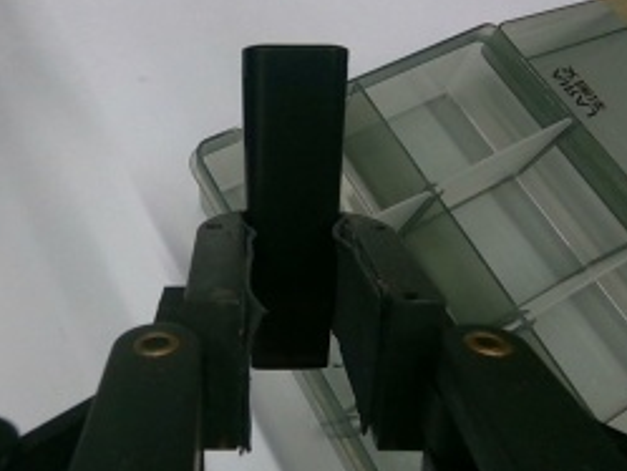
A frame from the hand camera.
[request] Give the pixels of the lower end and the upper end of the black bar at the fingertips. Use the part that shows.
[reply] (298, 367) and (291, 45)
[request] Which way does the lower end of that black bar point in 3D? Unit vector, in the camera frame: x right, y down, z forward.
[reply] x=0.01, y=0.94, z=0.35
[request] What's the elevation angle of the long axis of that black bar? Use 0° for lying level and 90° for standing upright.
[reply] 42°
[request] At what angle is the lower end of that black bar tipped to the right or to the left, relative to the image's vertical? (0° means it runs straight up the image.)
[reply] 1° to the right
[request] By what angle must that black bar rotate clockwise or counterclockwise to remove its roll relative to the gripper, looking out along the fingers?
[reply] Turn it 3° clockwise
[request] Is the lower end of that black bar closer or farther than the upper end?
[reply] Farther
